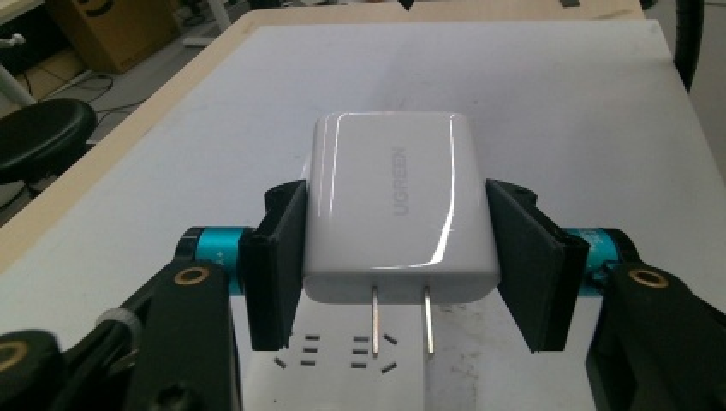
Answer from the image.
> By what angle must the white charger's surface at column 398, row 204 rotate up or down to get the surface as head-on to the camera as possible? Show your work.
Normal (right, down, forward): [-0.04, -0.50, -0.87]
Result: Turn it 30 degrees down
